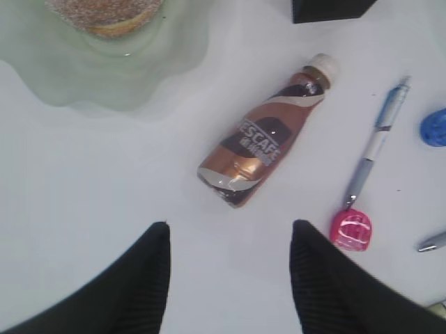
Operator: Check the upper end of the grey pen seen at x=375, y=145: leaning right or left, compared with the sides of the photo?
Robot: Right.
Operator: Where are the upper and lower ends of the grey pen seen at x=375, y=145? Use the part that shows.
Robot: x=406, y=75 and x=346, y=209
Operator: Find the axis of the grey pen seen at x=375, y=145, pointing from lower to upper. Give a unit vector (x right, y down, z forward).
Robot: x=0.41, y=-0.91, z=-0.03
